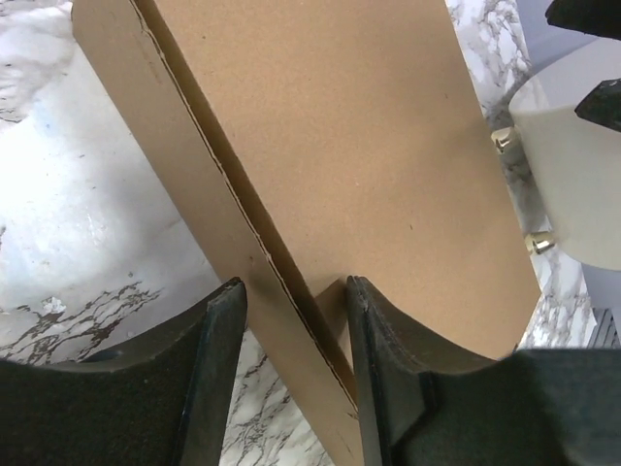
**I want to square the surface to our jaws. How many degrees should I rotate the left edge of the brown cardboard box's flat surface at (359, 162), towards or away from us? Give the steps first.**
Normal (right, down, forward): [0.64, -0.09, -0.76]
Line between the fingertips: [1.00, -0.01, 0.00]
Result: Turn it away from us by 40°.

